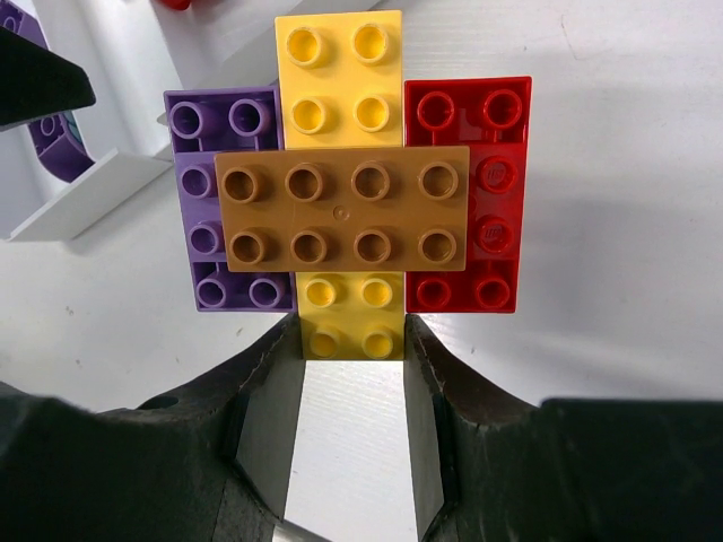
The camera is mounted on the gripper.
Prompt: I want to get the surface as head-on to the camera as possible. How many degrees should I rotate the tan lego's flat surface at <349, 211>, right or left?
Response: Turn it 7° right.

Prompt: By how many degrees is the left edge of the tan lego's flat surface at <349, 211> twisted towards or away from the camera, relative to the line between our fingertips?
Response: 4° away from the camera.

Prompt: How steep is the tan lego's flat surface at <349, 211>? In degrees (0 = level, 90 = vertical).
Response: 20°.

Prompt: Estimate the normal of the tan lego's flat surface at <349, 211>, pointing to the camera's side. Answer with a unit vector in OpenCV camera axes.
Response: [-0.10, 0.27, -0.96]

